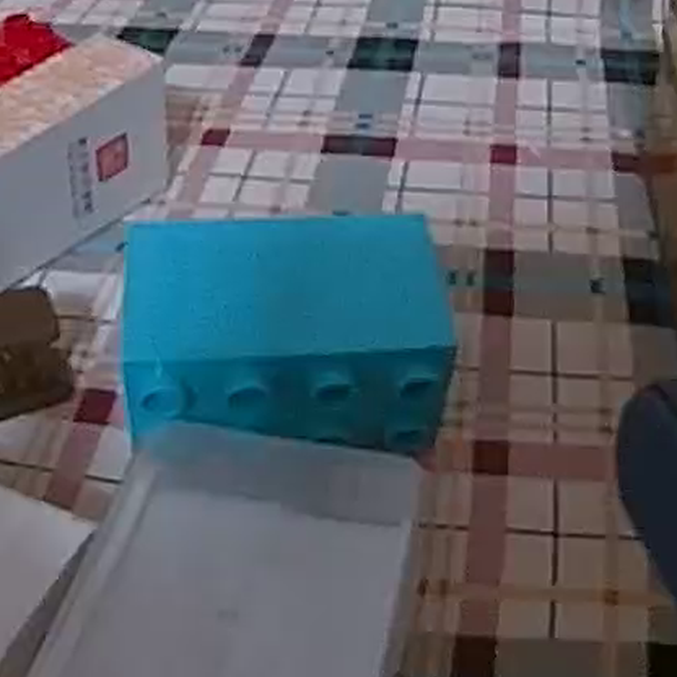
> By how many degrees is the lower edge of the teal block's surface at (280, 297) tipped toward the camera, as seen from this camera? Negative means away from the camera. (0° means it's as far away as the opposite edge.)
43
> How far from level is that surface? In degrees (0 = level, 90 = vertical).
5°.
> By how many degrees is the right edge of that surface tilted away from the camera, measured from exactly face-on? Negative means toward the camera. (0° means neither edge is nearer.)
2
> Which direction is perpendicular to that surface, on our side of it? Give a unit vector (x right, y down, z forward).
x=0.07, y=-0.65, z=-0.76
